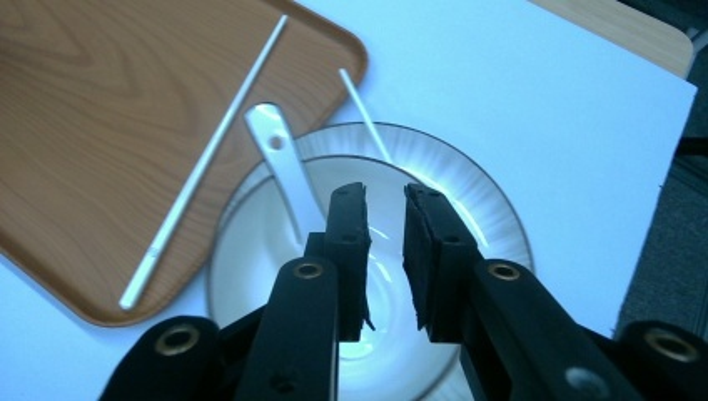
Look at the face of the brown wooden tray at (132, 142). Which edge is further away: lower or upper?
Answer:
the upper edge
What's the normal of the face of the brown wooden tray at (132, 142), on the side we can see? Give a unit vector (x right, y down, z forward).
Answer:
x=0.07, y=-0.38, z=-0.92
